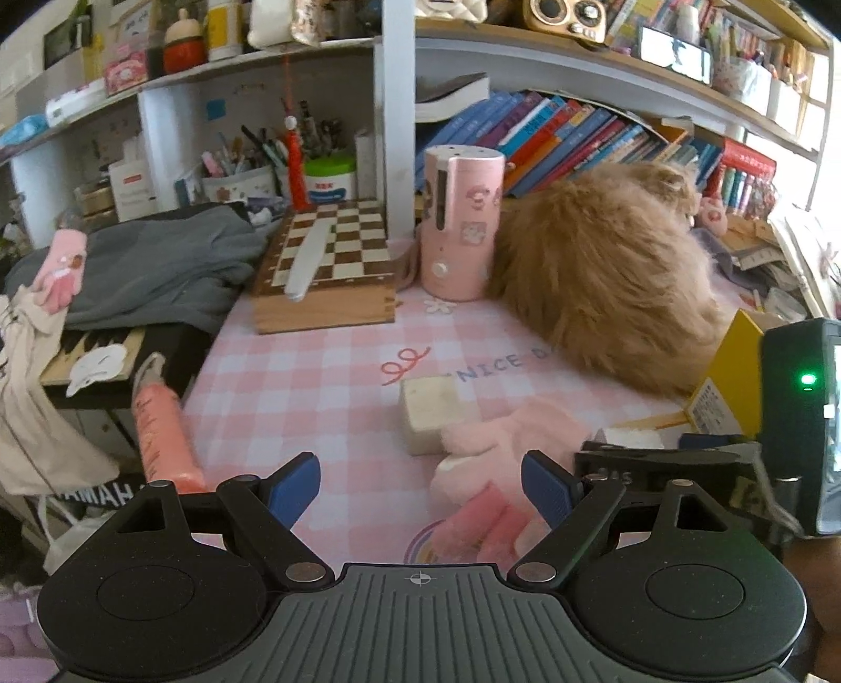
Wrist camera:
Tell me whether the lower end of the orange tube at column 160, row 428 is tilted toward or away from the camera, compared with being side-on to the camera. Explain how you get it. Ends: lower column 185, row 499; upper column 142, row 355
Axis, upper to lower (right, down, forward): (0.66, 0.45, -0.61)
Result: toward
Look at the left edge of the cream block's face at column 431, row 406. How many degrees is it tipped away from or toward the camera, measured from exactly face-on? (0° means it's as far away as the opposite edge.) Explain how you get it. Normal (right, down, forward): (0.05, -0.78, -0.63)
Result: toward by 5°
